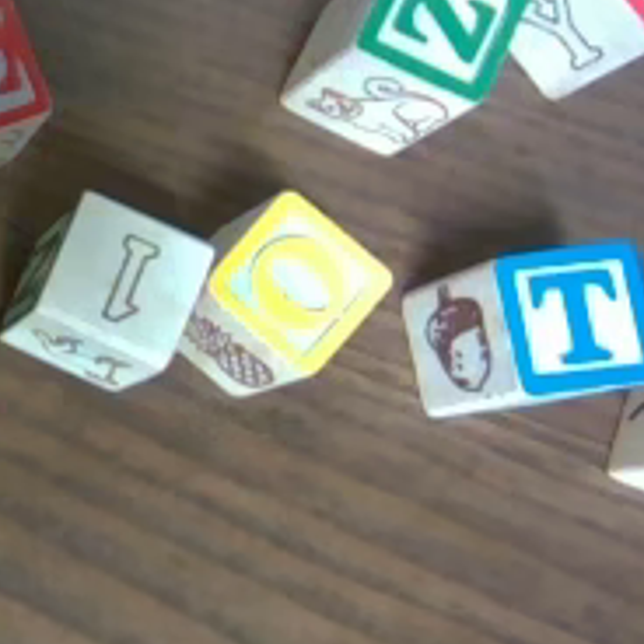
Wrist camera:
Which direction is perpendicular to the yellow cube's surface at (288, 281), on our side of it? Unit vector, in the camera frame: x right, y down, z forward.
[0.49, -0.18, -0.85]
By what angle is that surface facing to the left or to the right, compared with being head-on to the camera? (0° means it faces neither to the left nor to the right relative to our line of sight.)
29 degrees right
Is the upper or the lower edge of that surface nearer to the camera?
lower
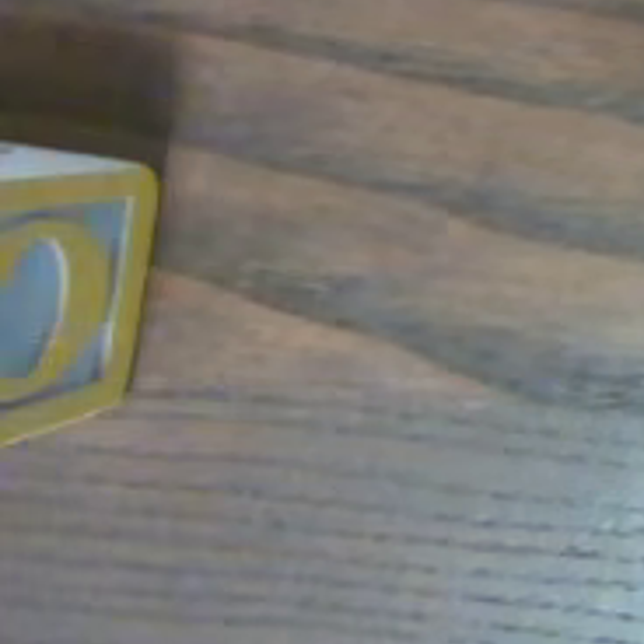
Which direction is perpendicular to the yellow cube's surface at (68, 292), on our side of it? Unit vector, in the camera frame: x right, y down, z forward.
[0.86, 0.20, -0.48]
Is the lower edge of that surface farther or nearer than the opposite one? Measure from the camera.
farther
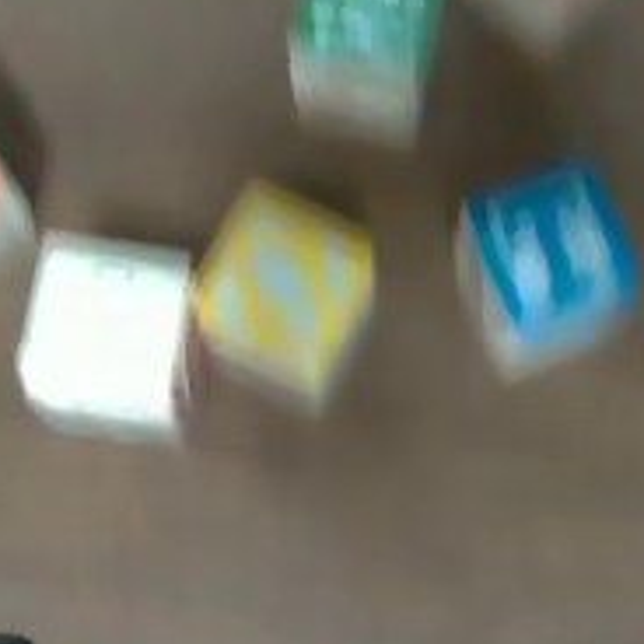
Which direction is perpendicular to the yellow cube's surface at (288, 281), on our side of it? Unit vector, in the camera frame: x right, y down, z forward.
[-0.02, -0.19, -0.98]
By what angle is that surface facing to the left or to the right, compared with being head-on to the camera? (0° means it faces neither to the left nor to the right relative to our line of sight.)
3 degrees left
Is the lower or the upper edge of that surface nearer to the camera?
lower
